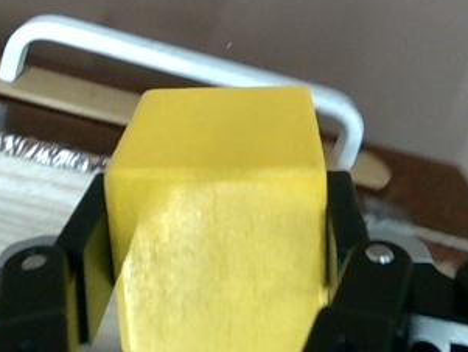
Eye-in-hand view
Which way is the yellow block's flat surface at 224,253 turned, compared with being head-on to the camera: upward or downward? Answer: downward
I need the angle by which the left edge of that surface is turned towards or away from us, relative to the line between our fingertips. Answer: away from us by 1 deg
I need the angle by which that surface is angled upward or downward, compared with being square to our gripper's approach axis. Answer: downward by 3 deg
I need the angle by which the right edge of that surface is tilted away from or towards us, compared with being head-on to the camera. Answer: towards us by 5 deg
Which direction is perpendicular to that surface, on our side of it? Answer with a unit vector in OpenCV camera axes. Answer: x=-0.06, y=0.47, z=-0.88
